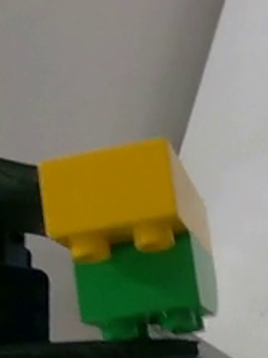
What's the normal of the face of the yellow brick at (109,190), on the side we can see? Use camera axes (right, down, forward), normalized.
[-0.27, -0.29, -0.92]
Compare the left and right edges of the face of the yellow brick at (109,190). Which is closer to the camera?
right
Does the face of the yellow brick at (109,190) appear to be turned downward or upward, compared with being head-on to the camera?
up
